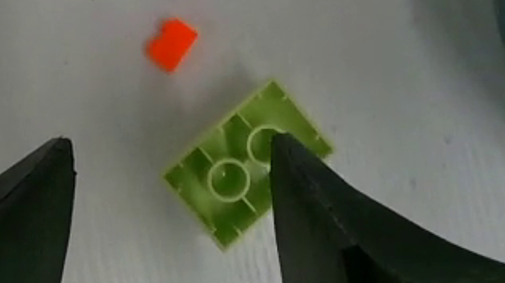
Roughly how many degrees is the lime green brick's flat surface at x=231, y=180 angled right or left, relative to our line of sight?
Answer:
8° right
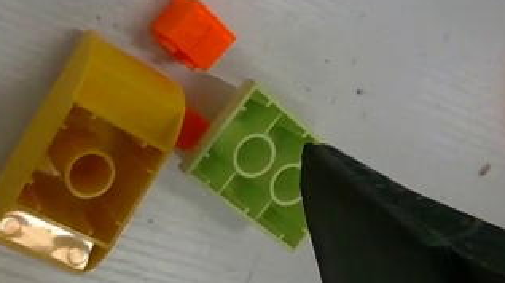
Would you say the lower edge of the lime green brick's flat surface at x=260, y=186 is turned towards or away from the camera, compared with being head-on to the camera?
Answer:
Away
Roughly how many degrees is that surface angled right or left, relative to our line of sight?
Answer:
29° right
